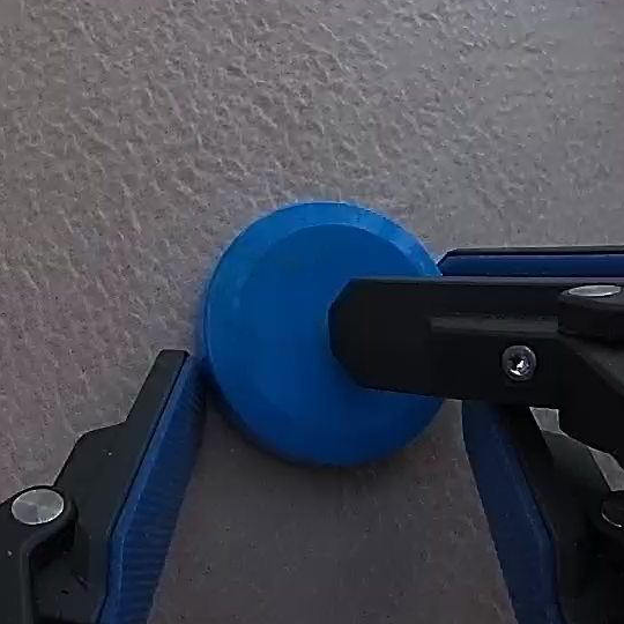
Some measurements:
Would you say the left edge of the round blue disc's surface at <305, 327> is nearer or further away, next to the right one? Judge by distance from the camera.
Nearer
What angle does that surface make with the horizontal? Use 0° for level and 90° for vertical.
10 deg
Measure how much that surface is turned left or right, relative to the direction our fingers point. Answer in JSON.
{"direction": "right", "degrees": 16}
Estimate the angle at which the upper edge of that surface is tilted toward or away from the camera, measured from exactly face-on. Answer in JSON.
{"direction": "away", "degrees": 5}
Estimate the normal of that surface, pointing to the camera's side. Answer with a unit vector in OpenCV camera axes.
[0.22, -0.11, -0.97]
